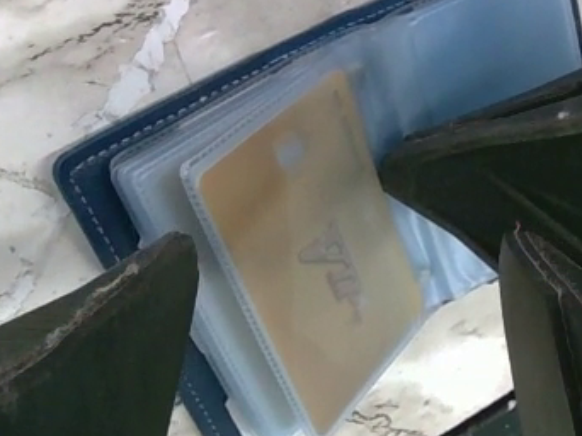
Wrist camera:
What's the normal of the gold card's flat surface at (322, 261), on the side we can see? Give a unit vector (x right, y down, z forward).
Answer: (0.66, 0.16, -0.73)
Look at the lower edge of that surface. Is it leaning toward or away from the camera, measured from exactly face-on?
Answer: Away
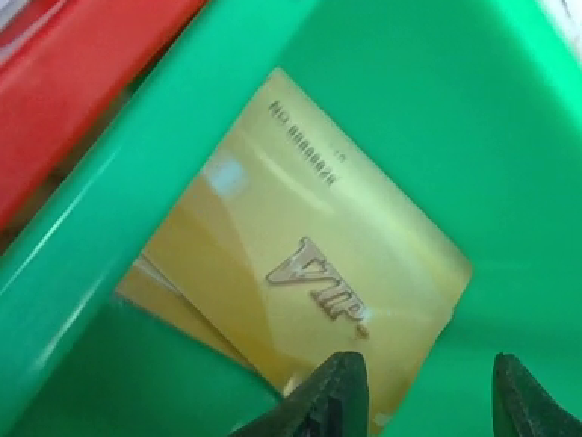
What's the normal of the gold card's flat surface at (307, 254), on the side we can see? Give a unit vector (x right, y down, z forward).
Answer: (0.44, -0.02, -0.90)
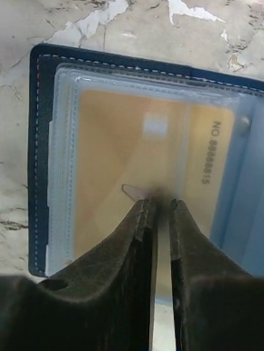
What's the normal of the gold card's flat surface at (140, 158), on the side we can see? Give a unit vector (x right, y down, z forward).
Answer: (-0.21, 0.40, -0.89)
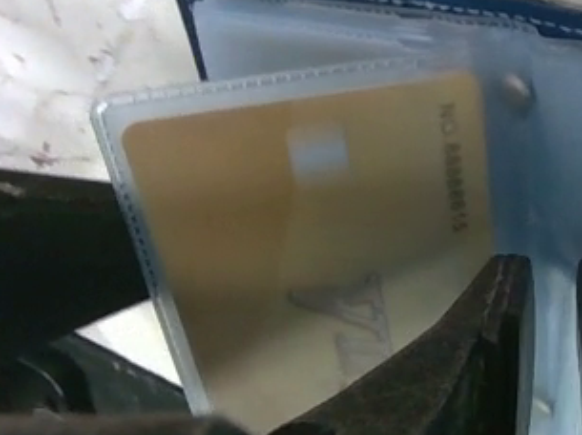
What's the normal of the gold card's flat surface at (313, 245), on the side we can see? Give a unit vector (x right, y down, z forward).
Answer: (0.13, 0.47, -0.88)
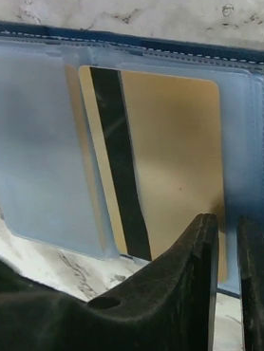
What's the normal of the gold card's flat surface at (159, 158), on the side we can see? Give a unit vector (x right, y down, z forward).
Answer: (-0.57, 0.47, -0.68)
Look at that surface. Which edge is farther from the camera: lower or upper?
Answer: Lower
